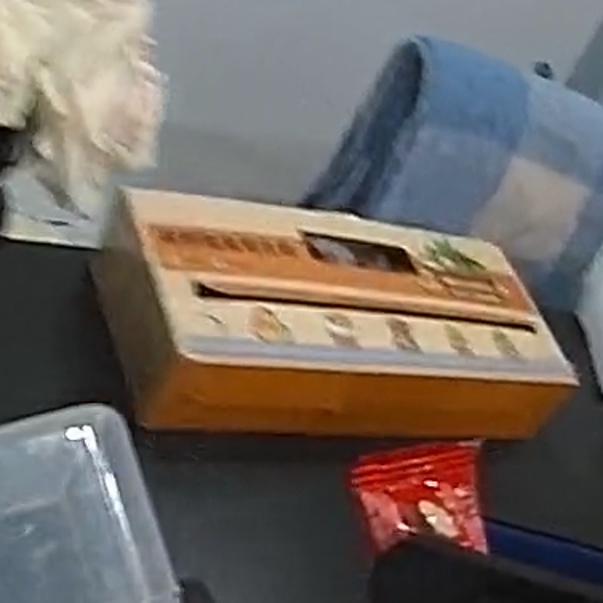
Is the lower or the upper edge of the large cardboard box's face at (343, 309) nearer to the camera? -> the lower edge
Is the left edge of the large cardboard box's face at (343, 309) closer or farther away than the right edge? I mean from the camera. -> closer
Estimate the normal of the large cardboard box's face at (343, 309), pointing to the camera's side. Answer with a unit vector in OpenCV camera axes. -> [0.47, -0.66, -0.59]
